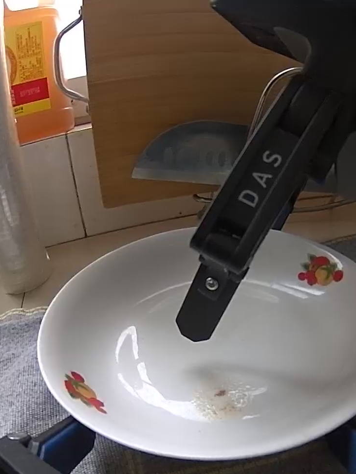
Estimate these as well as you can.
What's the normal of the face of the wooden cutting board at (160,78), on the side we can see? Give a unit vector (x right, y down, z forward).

x=0.16, y=0.07, z=-0.98

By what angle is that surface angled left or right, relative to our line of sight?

right by 7°

